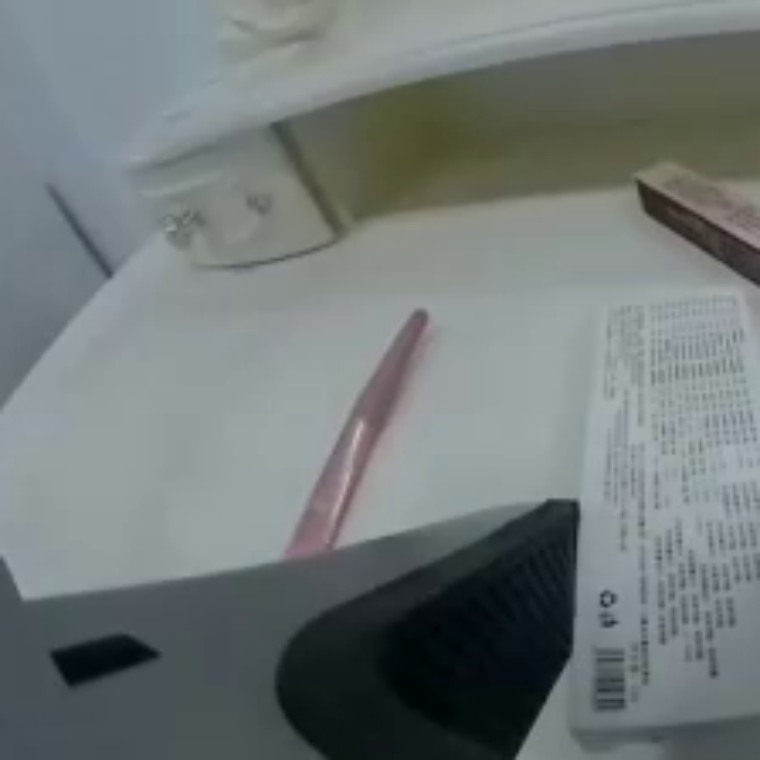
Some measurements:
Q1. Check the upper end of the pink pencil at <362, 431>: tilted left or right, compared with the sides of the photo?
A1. Right

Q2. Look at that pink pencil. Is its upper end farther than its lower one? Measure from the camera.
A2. Yes

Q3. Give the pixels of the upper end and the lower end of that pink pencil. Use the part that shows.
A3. <426, 310> and <303, 564>

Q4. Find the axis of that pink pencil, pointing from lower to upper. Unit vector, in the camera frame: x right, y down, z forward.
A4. (0.43, -0.83, 0.36)

